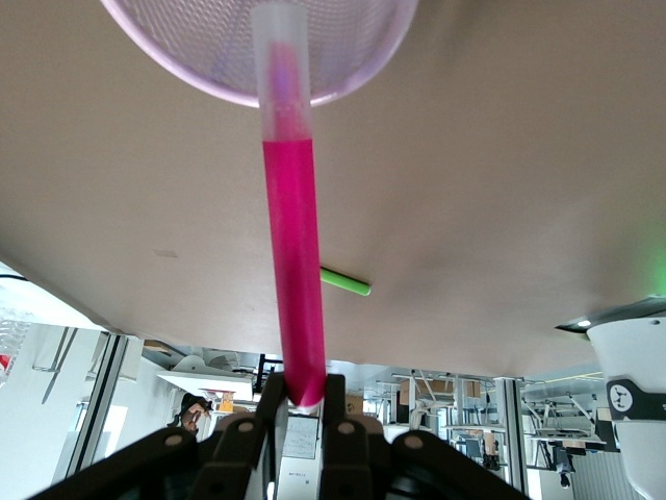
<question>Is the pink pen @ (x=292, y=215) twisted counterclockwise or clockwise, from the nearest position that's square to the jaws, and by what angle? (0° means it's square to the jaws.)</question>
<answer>1° counterclockwise</answer>
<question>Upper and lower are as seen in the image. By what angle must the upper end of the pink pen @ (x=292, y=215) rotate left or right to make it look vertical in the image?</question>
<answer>turn it 4° right</answer>
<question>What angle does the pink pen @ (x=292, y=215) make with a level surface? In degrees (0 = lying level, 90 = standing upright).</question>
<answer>45°</answer>
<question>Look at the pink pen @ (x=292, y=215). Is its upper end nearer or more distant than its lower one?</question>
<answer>nearer</answer>
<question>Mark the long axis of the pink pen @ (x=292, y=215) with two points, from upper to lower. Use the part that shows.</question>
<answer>(x=278, y=3) and (x=306, y=409)</answer>
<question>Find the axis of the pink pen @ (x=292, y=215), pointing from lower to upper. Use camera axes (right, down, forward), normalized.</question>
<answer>x=-0.03, y=-0.94, z=-0.33</answer>
